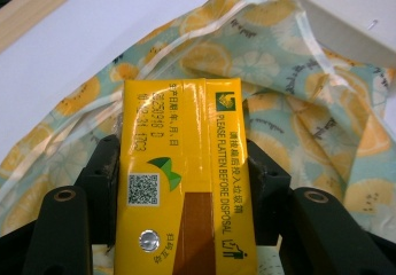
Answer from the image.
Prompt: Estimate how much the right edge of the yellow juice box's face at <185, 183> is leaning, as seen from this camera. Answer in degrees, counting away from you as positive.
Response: 6

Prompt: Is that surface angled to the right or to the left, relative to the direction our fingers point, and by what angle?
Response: 2 deg to the left

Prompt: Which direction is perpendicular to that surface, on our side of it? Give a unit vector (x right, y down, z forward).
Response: x=0.15, y=-0.31, z=-0.94

